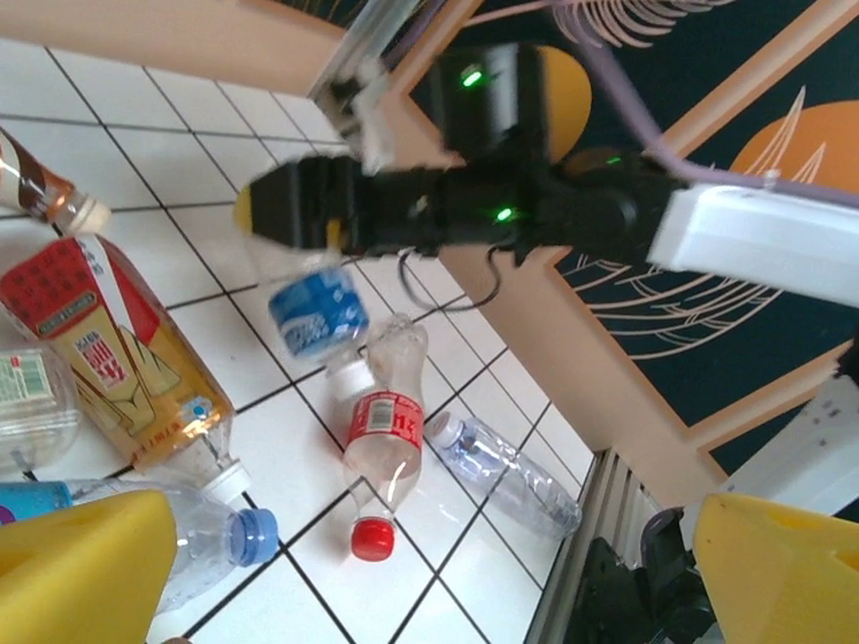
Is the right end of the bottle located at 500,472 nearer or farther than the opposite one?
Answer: Farther.
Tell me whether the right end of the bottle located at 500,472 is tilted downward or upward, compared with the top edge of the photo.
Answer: Down.
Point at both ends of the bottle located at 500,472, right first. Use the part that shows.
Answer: 574,531 and 432,418
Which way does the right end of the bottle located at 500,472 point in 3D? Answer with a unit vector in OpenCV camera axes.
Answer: x=0.73, y=0.63, z=0.26
